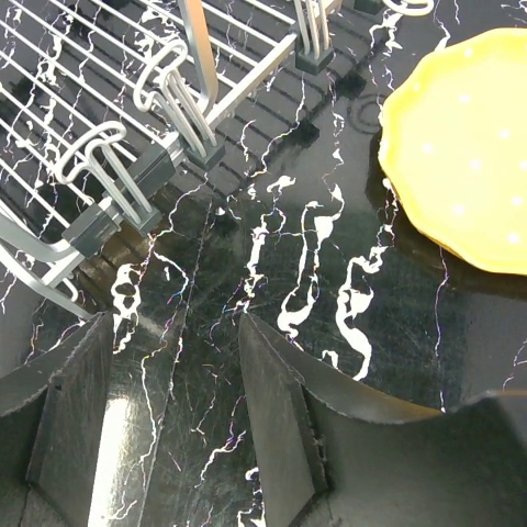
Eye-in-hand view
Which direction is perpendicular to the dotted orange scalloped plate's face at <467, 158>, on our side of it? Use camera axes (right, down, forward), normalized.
x=-0.01, y=-0.30, z=-0.95
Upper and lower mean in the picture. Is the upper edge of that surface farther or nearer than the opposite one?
Farther
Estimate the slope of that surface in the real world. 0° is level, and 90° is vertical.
0 degrees
